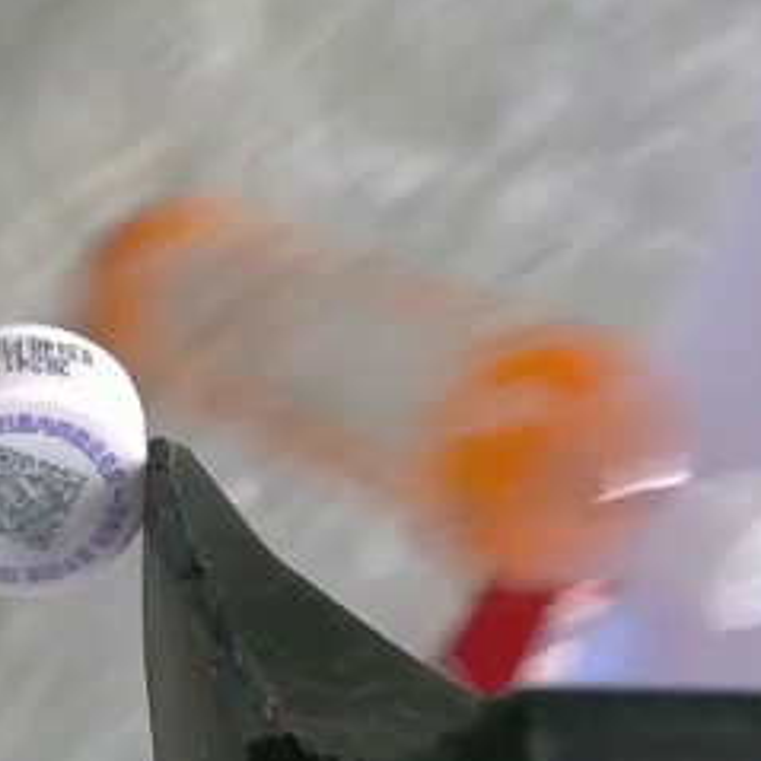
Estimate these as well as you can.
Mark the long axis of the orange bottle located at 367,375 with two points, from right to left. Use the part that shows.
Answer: 662,519 and 100,246
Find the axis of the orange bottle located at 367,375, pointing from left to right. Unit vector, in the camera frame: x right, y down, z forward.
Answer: [0.73, 0.36, -0.59]
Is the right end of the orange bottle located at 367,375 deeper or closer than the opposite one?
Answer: closer
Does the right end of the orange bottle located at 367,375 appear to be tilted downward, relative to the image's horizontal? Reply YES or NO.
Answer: YES
